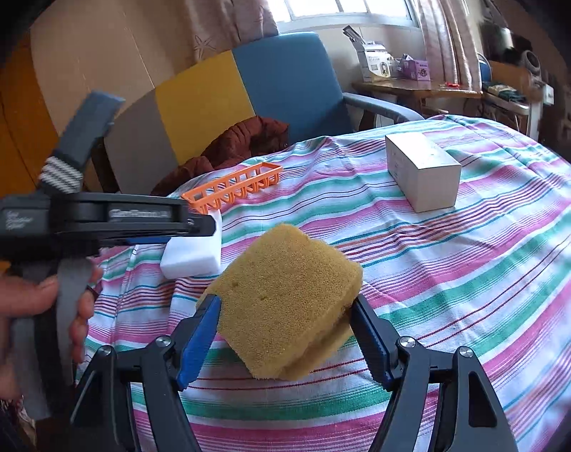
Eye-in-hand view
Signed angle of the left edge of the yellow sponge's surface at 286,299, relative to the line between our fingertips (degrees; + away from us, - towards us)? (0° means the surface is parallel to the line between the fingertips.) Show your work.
Normal (right, down, forward): x=-0.31, y=-0.55, z=-0.78
Line between the fingertips: x=1.00, y=0.00, z=0.01
Result: 18
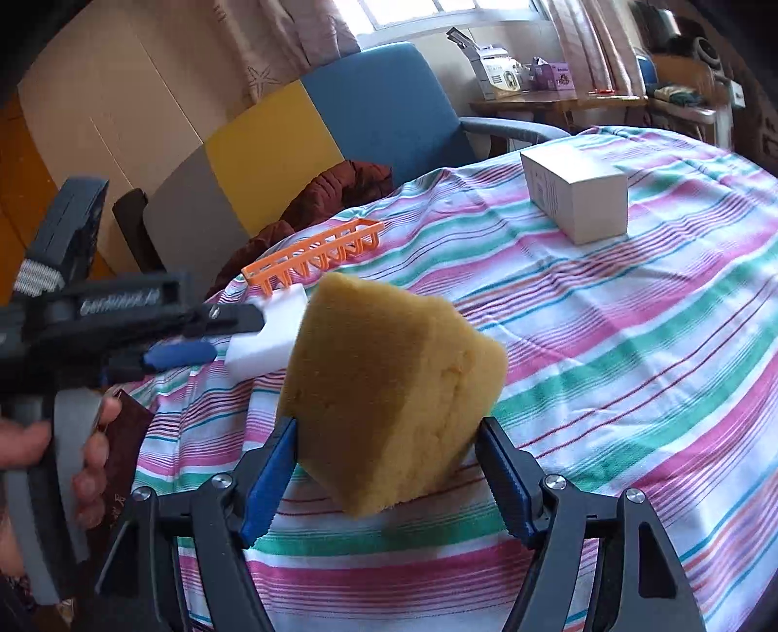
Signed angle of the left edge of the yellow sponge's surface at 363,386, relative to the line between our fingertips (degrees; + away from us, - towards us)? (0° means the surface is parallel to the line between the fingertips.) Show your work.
Normal (right, down, forward): x=-0.52, y=-0.14, z=-0.84
Line between the fingertips: x=1.00, y=0.00, z=0.01
Result: 32
